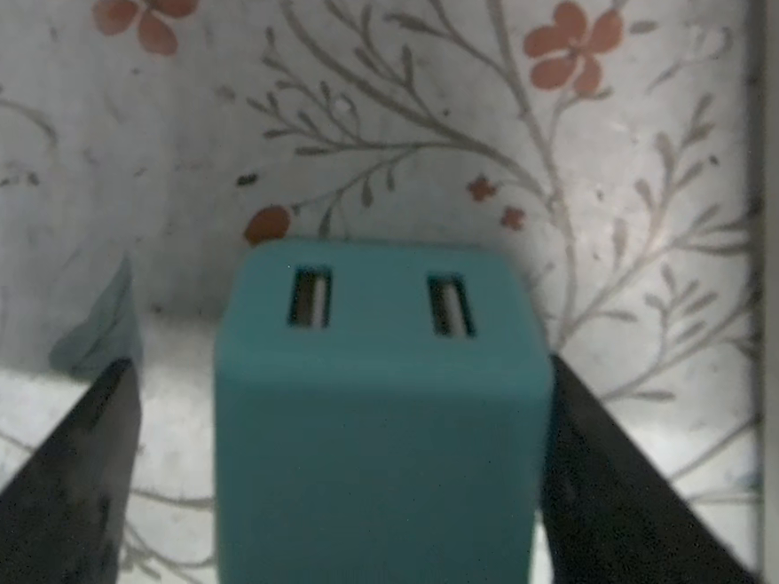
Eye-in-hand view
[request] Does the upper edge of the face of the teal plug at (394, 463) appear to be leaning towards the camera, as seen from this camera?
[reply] Yes
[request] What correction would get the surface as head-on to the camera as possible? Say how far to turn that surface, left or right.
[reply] Turn it left by 3 deg
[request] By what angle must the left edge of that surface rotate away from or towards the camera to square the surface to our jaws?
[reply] Turn it towards the camera by 3 deg
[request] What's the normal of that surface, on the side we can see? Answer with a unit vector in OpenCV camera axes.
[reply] [0.04, 0.55, -0.84]
